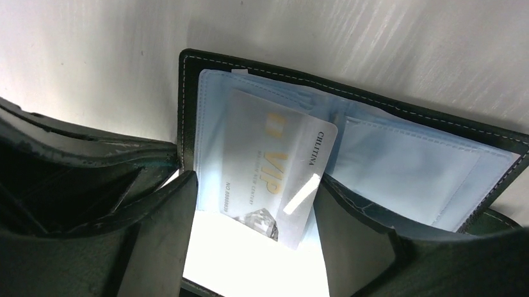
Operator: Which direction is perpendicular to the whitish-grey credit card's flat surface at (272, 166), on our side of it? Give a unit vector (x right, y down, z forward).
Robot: x=-0.34, y=0.44, z=-0.83
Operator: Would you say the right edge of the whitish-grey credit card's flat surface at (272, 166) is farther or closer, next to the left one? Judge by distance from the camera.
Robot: Closer
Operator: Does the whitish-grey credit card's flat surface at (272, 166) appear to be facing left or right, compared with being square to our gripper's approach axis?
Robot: Left
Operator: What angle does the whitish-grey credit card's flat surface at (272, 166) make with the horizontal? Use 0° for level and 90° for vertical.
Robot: 7 degrees
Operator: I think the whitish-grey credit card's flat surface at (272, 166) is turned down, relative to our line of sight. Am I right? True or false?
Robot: True
